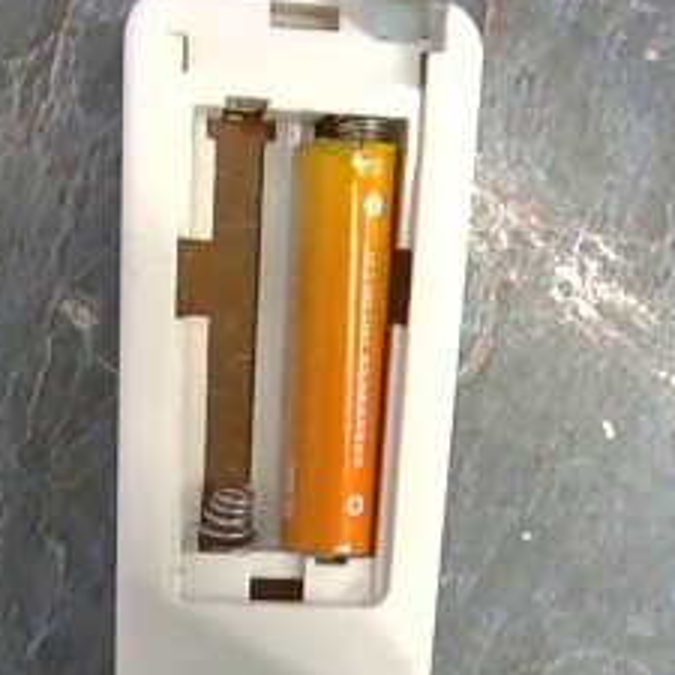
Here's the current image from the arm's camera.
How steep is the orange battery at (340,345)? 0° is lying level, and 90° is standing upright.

1 degree.

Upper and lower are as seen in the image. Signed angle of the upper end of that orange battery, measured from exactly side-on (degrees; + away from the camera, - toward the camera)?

-2

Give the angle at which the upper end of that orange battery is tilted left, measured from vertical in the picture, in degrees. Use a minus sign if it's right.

-4

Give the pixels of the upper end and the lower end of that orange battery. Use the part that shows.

(355,117) and (326,557)

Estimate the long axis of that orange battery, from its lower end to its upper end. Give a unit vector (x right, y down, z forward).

(0.06, -1.00, -0.02)

